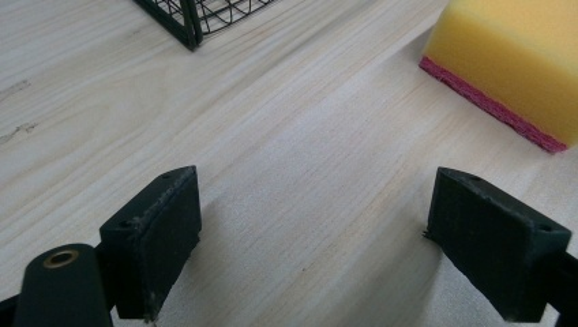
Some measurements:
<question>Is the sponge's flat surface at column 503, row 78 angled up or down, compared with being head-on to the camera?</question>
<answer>Down.</answer>
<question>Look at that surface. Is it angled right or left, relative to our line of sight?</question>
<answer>Left.</answer>
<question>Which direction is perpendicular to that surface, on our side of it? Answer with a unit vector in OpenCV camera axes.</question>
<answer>(-0.73, 0.55, -0.41)</answer>
